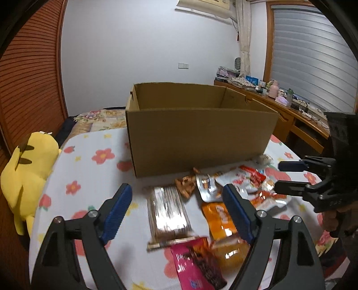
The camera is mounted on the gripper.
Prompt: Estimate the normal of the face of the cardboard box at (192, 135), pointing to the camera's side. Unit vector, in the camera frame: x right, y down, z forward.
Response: x=0.27, y=0.59, z=-0.76

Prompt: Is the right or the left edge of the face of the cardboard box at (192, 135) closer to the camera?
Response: the left edge

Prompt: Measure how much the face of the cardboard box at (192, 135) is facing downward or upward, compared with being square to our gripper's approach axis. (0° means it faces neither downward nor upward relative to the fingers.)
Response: 24° downward

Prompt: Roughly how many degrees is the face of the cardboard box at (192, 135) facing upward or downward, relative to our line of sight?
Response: 35° downward

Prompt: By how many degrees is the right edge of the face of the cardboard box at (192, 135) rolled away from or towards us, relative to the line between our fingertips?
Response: 15° away from us

